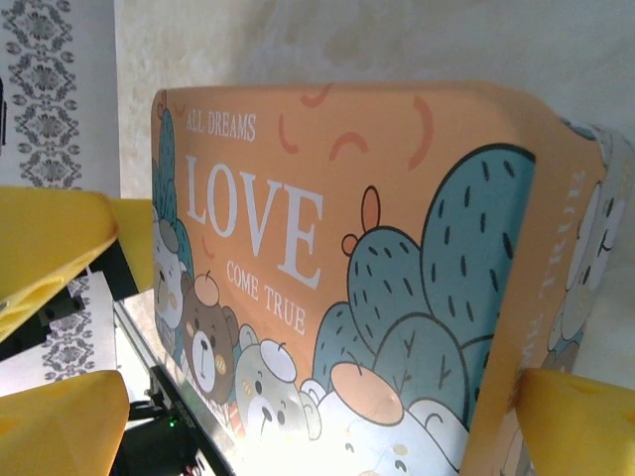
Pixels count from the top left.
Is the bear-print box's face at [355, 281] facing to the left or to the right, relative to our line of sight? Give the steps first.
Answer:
Normal (right, down, forward): x=-0.76, y=0.10, z=-0.64
Result: To the left.
